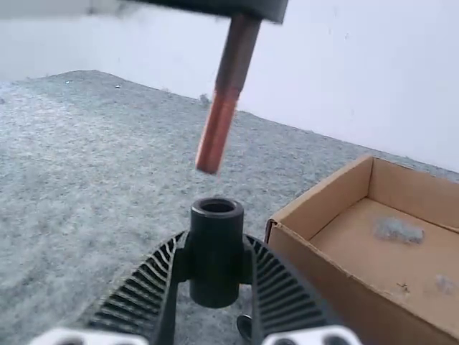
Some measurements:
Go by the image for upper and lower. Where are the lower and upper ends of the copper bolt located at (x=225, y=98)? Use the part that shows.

(x=205, y=172) and (x=247, y=15)

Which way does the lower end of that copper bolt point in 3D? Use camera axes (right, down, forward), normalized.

x=-0.27, y=0.91, z=0.30

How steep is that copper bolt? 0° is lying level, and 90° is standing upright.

75°

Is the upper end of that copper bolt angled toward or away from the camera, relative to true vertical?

Away from the camera

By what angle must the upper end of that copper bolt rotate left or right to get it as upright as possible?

Turn it left by 12°

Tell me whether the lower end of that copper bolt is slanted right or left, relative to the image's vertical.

Left

